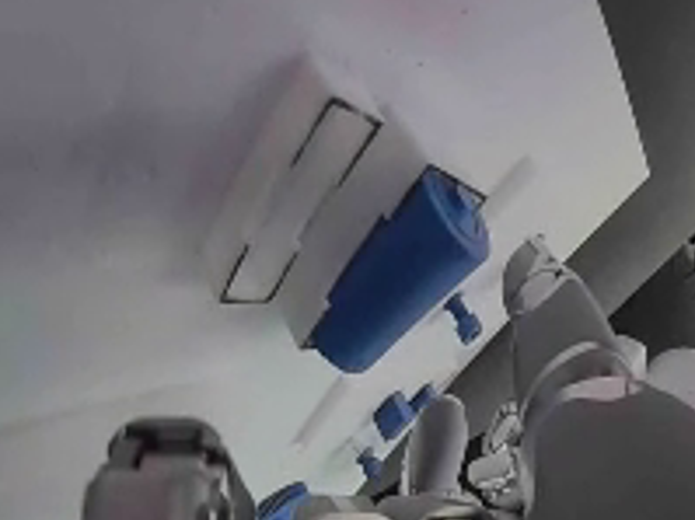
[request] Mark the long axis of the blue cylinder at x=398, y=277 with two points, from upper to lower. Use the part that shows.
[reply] x=471, y=195 and x=328, y=363
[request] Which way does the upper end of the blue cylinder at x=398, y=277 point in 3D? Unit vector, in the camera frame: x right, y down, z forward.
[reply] (0.60, -0.64, -0.49)
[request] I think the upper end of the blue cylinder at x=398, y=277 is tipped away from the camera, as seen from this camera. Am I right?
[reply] No
